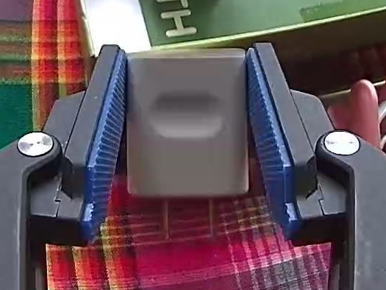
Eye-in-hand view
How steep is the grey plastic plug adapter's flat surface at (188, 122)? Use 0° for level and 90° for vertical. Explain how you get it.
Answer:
Normal (right, down, forward): [0.01, 0.29, -0.96]
Up: [0.18, -0.26, -0.95]
Result: 34 deg
